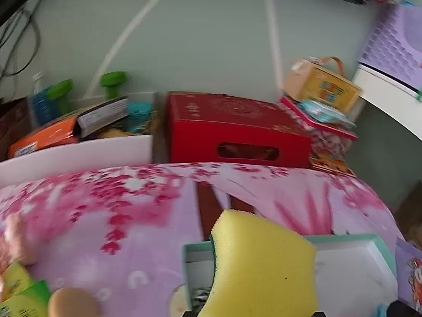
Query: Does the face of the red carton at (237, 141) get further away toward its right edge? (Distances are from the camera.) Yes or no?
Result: yes
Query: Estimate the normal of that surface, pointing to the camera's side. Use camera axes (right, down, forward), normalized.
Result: [0.27, 0.19, -0.94]
